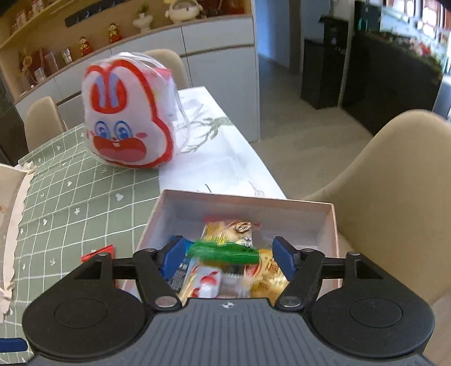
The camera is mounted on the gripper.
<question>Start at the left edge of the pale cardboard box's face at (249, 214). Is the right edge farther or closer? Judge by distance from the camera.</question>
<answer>Closer</answer>
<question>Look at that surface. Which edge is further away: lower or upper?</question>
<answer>The lower edge</answer>
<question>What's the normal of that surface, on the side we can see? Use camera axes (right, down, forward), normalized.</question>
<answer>x=-0.19, y=0.57, z=-0.80</answer>
